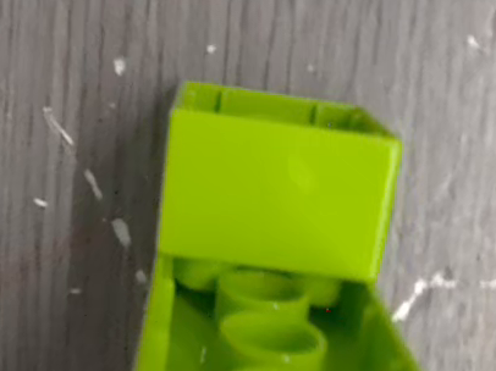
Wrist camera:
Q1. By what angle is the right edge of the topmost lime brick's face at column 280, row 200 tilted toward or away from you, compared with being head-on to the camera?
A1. 6 degrees away from me

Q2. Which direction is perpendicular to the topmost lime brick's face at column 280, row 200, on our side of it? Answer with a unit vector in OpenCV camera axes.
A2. x=0.07, y=0.00, z=-1.00

